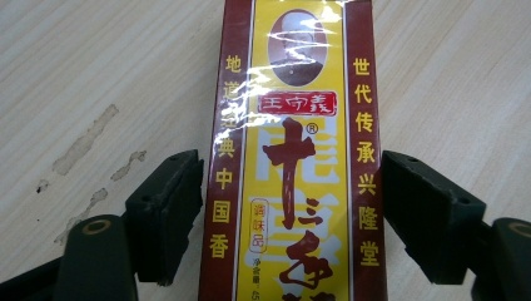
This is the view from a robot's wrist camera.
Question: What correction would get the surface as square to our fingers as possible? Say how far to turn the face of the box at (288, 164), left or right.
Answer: turn it right by 2°

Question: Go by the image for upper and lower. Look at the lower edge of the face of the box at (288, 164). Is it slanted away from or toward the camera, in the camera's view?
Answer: toward the camera

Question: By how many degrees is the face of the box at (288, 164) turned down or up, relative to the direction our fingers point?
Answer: up by 30°

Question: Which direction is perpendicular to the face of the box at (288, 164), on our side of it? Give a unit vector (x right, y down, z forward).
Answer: (-0.04, -0.22, -0.97)

